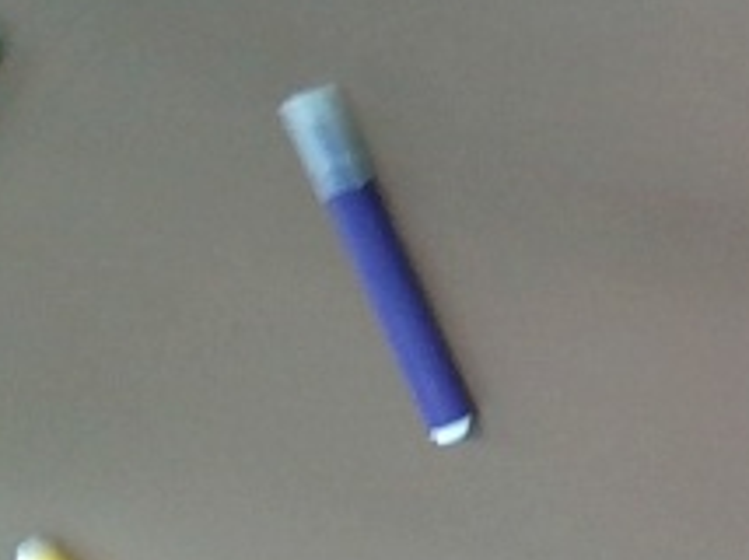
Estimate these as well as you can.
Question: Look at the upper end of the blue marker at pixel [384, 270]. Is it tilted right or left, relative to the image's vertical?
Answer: left

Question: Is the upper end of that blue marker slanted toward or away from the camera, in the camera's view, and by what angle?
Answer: 4° toward

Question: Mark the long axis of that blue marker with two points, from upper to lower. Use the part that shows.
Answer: [300, 92] and [464, 439]

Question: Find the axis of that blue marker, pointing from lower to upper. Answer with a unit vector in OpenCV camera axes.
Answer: [-0.39, -0.92, -0.07]

